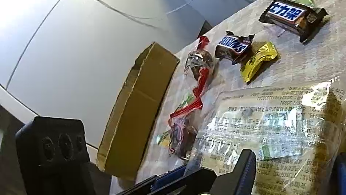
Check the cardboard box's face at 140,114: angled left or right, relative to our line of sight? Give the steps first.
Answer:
Normal (right, down, forward): x=0.49, y=-0.09, z=-0.87
Result: right
